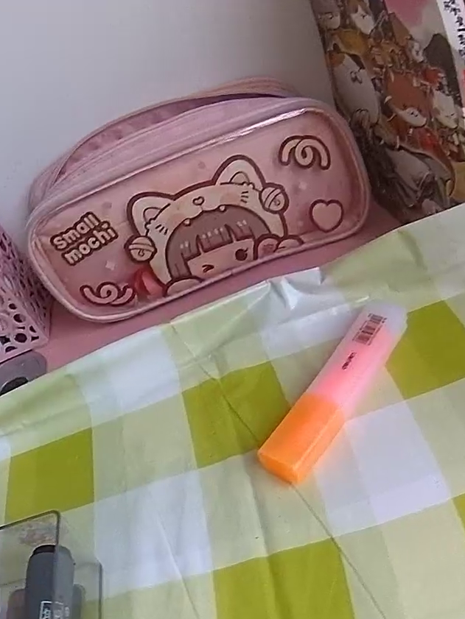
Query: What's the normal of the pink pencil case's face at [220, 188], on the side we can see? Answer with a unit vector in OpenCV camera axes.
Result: [0.27, 0.48, -0.83]
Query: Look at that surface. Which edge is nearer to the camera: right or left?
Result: Left.
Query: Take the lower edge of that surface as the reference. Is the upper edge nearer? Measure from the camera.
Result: Yes.
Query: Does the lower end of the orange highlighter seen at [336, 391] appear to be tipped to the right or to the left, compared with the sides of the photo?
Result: Left.
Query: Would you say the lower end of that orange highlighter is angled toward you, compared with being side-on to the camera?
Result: Yes.
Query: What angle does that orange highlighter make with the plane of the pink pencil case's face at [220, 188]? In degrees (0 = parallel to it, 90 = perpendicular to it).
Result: 36 degrees.
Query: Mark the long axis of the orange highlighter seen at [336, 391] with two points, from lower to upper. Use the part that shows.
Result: [273, 476] and [393, 302]
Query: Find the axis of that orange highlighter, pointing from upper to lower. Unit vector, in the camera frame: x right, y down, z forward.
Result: [-0.57, 0.63, -0.53]
